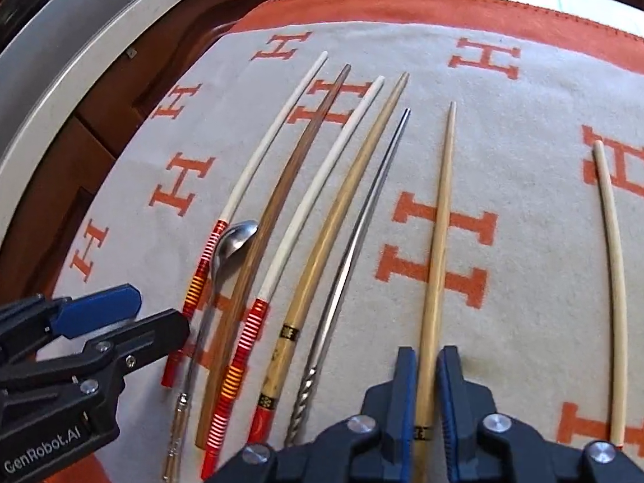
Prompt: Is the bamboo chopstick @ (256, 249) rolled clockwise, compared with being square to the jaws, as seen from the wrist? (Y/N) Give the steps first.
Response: Ends: upper (350, 65); lower (200, 448)
Axis, lower to upper (right, down, forward): x=0.31, y=-0.88, z=0.36
Fingers: x=0.29, y=-0.19, z=0.94
Result: Y

